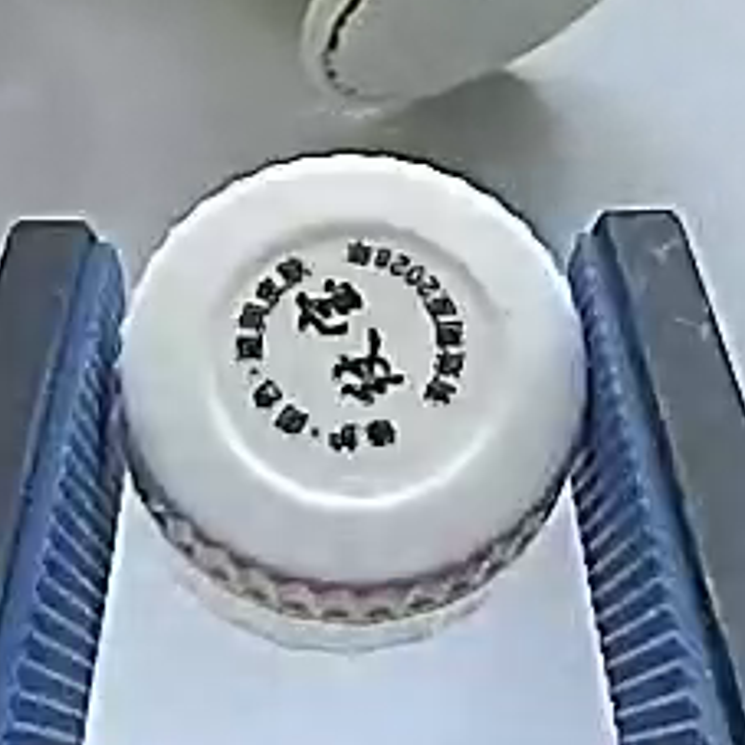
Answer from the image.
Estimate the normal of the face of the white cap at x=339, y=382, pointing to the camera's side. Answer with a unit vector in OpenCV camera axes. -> x=0.07, y=-0.27, z=-0.96
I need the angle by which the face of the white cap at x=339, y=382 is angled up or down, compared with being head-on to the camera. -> 15° up
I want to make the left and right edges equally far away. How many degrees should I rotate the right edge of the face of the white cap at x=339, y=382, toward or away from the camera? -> Turn it 4° toward the camera
